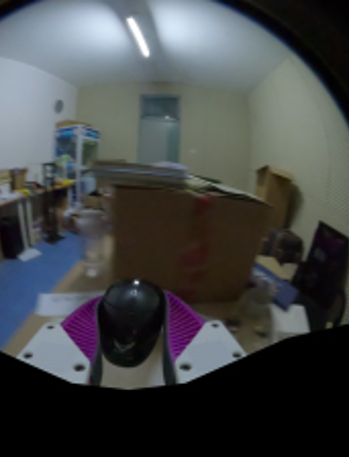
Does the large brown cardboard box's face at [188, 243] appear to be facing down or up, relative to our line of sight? Down.
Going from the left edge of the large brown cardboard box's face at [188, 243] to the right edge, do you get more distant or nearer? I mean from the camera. More distant.
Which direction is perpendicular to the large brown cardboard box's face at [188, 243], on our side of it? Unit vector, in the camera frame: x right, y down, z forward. x=0.14, y=0.35, z=-0.93
